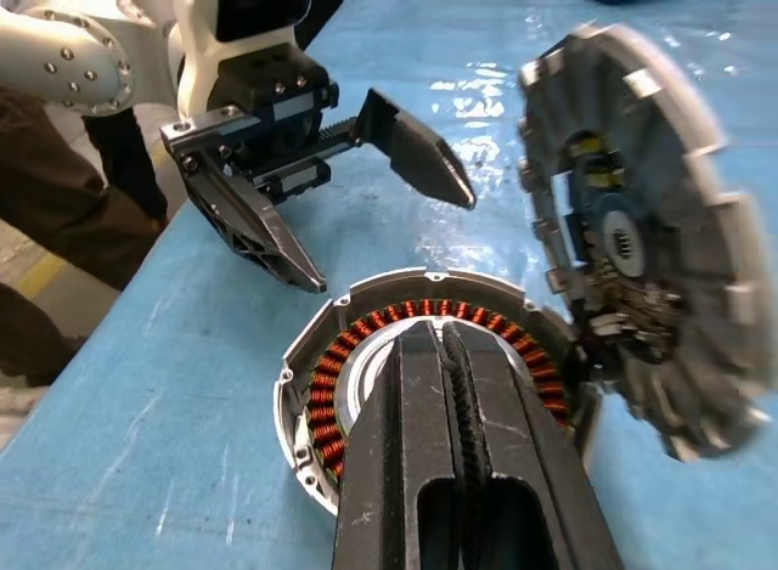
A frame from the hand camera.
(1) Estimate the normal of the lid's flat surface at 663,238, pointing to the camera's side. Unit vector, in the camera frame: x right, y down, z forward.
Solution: [-0.95, 0.30, 0.02]
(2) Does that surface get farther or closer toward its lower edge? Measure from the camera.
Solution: farther
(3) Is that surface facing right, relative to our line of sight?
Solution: nope
